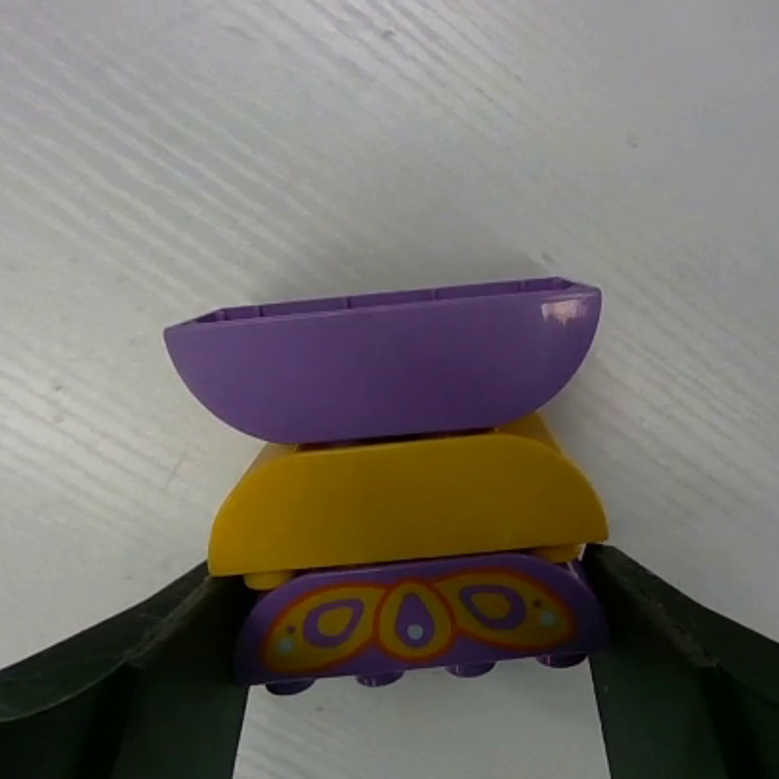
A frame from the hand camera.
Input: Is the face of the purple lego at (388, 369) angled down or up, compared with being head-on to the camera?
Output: Down.
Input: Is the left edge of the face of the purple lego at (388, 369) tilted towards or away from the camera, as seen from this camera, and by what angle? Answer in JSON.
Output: {"direction": "away", "degrees": 1}
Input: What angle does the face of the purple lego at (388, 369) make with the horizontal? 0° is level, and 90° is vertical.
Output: 8 degrees.
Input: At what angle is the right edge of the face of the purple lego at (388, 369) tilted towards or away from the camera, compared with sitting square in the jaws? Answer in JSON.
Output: {"direction": "away", "degrees": 2}
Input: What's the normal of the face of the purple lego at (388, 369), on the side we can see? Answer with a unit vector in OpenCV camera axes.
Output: [-0.01, 0.31, -0.95]
